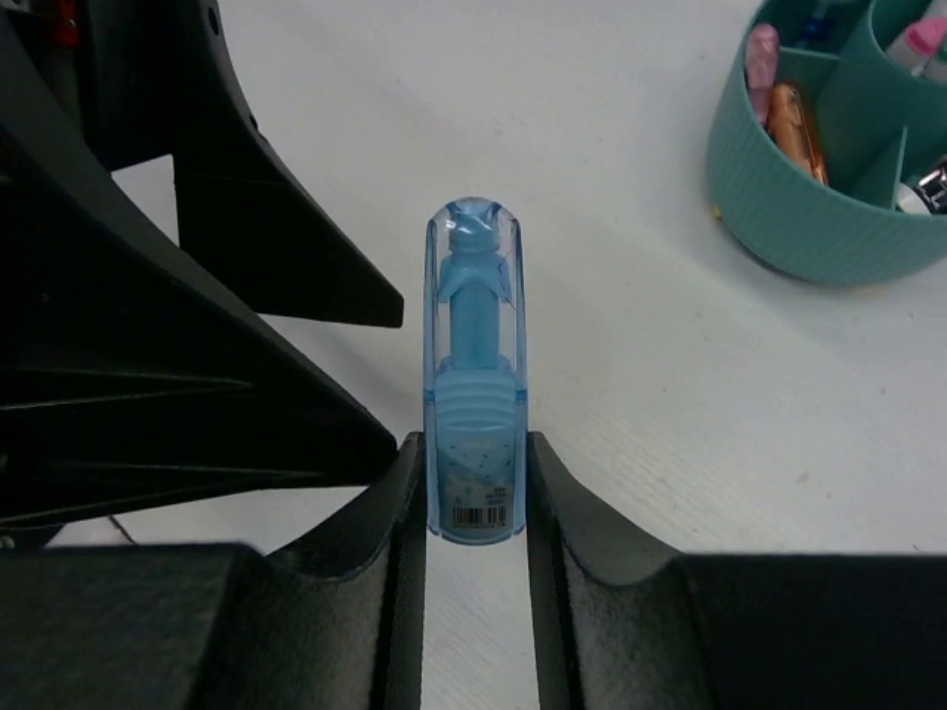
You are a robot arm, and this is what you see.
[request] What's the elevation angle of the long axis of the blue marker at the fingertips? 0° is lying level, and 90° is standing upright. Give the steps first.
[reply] Ends: upper (474, 198); lower (477, 543)
Axis, lower to upper (right, down, forward): (-0.01, -0.97, -0.25)
Up: (-0.13, -0.29, -0.95)
Result: 31 degrees
